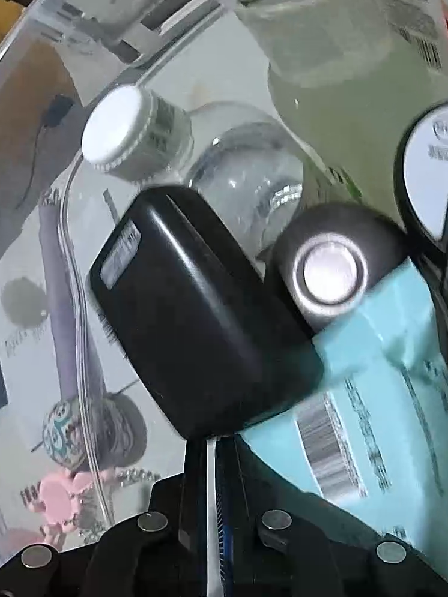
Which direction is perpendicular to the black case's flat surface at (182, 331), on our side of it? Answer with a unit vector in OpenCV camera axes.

x=-0.56, y=0.11, z=-0.82

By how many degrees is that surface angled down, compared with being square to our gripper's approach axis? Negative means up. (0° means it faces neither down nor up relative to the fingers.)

2

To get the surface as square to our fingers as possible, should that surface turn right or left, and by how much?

Turn it right by 36°.

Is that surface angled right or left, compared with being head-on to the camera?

Left.

